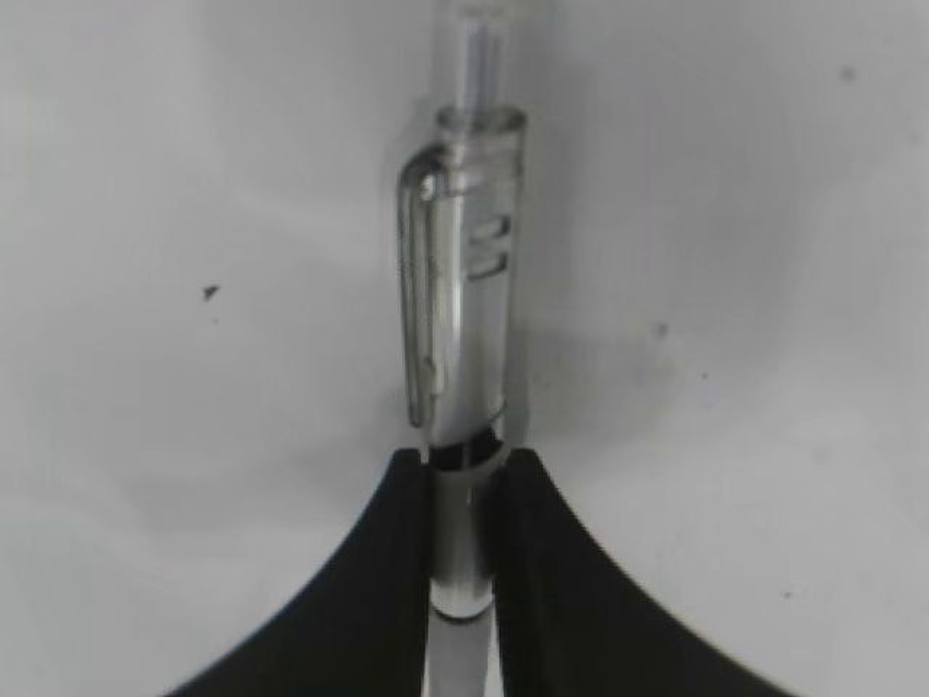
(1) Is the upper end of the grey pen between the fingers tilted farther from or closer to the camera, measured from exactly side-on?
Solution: closer to the camera
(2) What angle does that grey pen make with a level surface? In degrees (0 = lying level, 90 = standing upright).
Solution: 10°
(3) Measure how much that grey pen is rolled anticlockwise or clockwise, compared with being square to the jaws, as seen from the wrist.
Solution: 1° clockwise
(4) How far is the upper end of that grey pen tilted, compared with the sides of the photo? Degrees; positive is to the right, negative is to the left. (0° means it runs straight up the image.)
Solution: 1
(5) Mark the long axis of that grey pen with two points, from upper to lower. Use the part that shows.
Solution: (467, 4) and (455, 619)
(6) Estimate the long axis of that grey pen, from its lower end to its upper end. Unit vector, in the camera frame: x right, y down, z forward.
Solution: (0.02, -0.89, -0.46)
